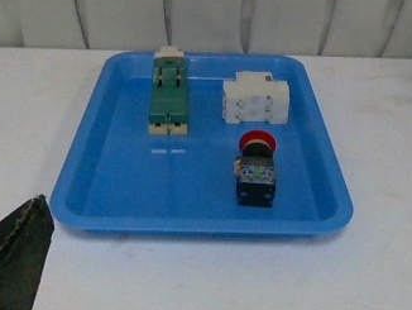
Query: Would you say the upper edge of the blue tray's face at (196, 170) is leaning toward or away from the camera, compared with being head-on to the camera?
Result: away
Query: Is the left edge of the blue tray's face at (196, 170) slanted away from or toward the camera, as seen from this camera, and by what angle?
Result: toward by 1 degree
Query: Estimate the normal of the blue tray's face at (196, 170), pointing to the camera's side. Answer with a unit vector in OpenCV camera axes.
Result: x=0.02, y=-0.79, z=-0.62
